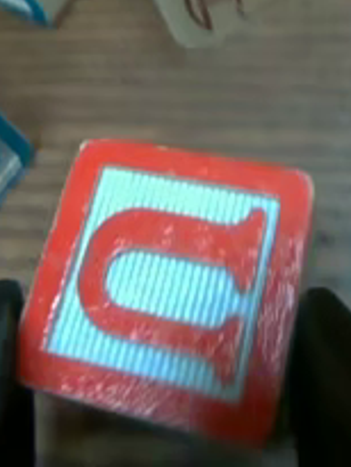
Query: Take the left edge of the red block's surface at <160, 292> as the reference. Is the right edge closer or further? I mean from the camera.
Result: Closer.
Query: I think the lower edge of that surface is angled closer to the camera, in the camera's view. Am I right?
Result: Yep.
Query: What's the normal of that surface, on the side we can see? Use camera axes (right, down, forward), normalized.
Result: [-0.14, -0.29, -0.95]
